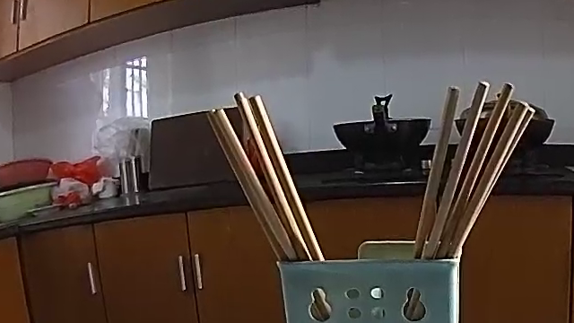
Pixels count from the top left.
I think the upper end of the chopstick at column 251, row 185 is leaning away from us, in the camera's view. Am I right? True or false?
false
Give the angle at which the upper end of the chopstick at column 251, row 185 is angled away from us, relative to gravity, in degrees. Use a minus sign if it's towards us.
-21
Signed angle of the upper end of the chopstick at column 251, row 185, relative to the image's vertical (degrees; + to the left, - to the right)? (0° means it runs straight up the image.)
27
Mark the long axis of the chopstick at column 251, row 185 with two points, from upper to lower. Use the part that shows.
column 213, row 108 and column 290, row 262
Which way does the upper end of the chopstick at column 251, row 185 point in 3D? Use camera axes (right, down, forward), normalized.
[-0.39, -0.85, -0.36]
